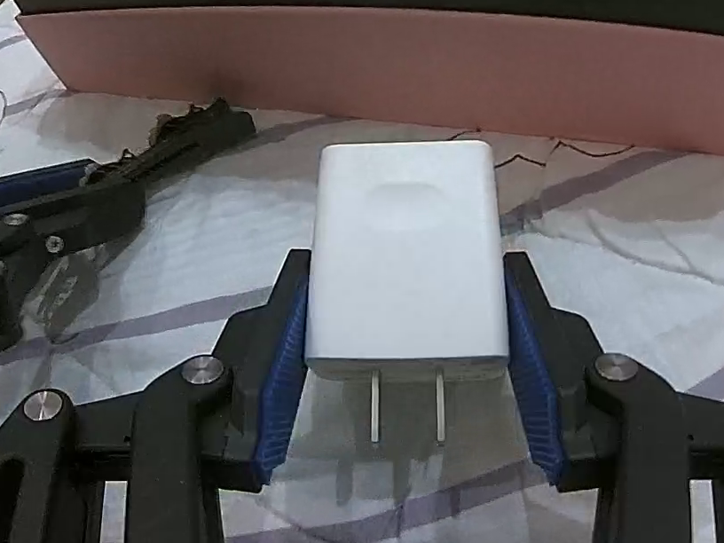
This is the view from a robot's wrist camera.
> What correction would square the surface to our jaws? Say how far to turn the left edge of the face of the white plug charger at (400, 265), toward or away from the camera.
Turn it toward the camera by 4°
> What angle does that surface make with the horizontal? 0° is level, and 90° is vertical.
5°
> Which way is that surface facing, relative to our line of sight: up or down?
Up
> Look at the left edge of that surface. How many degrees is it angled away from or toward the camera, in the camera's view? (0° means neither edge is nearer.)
Away from the camera by 5°
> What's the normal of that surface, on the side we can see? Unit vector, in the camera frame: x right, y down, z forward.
[-0.14, -0.36, -0.92]
